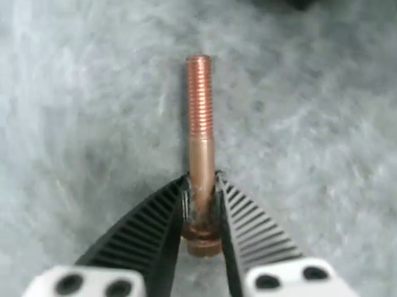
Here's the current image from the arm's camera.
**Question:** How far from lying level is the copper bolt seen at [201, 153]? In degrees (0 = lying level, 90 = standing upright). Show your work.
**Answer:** Ends: upper [200, 55]; lower [202, 256]
Axis, lower to upper (right, down, forward): x=-0.01, y=-1.00, z=-0.10
Up: x=-0.30, y=0.28, z=-0.91
Result: 11 degrees

